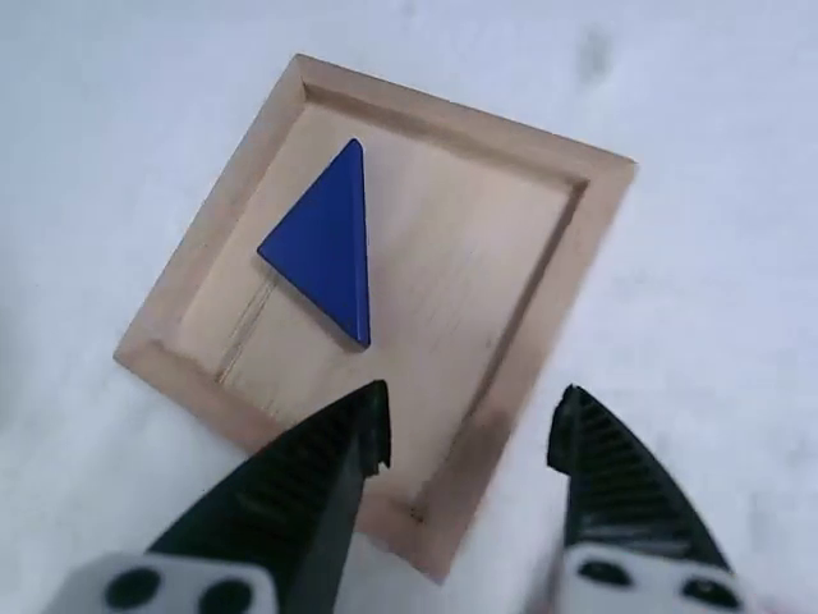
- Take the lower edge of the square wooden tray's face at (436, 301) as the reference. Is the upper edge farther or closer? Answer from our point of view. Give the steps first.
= Normal (right, down, forward): (-0.24, -0.31, -0.92)
Result: Farther
